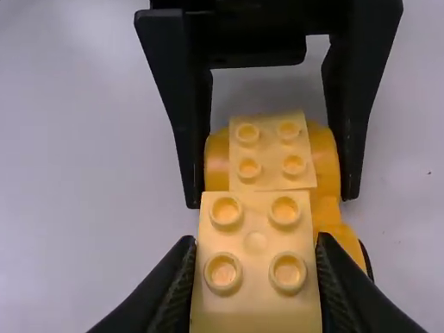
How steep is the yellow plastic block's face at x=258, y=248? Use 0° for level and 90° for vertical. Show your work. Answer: Normal (right, down, forward): (-0.12, -0.52, -0.85)
Up: (-0.15, -0.55, -0.82)
Result: 3°.
